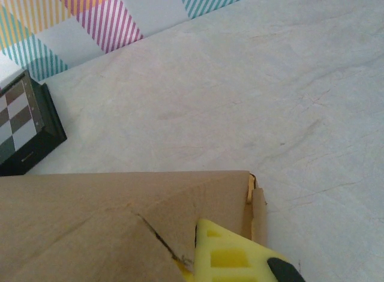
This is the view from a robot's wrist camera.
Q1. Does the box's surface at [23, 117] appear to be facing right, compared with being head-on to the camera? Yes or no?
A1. no

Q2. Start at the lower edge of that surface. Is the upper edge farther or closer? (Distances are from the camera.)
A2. farther

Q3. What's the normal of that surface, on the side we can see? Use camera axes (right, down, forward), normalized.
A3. [-0.35, -0.43, -0.83]

